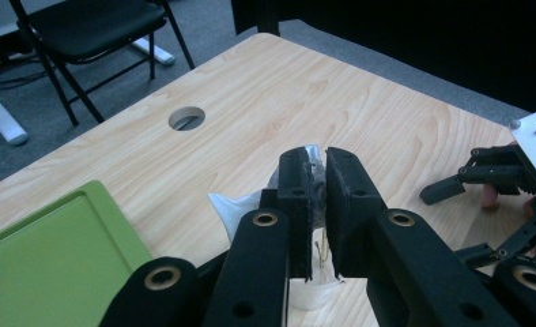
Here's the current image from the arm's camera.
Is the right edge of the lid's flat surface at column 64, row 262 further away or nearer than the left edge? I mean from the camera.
Nearer
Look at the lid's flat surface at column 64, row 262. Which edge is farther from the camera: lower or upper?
Upper
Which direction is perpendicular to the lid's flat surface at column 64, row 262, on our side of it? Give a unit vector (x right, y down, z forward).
x=-0.09, y=-0.64, z=-0.77
